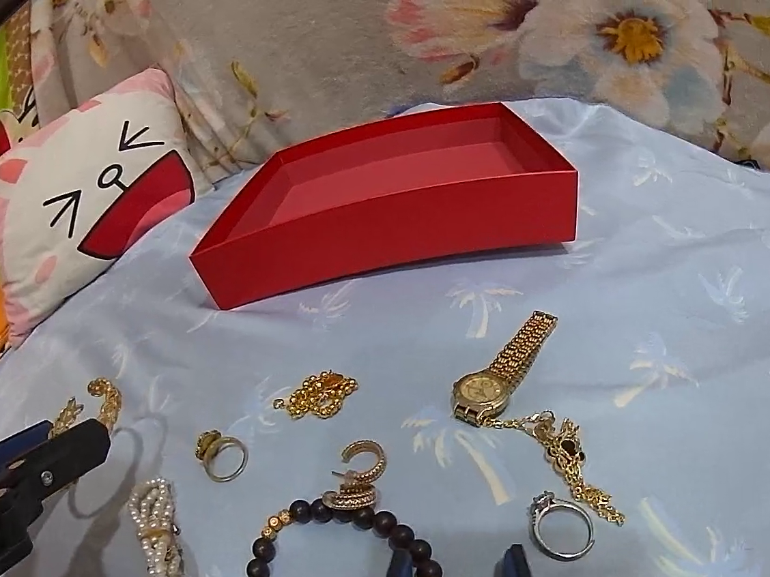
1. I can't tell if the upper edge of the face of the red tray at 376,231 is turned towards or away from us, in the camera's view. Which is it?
Towards.
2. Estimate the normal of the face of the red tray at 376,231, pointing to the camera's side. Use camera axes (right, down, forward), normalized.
[-0.07, 0.58, -0.81]
